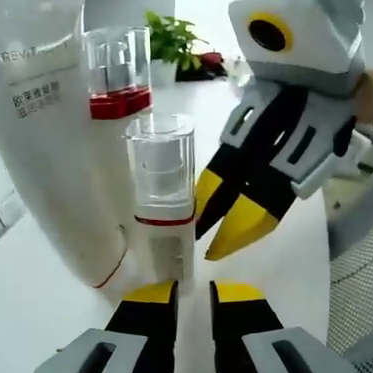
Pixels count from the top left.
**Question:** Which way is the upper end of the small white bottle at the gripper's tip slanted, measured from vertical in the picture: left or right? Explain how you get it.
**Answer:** Ends: upper (x=154, y=113); lower (x=179, y=292)
Result: left

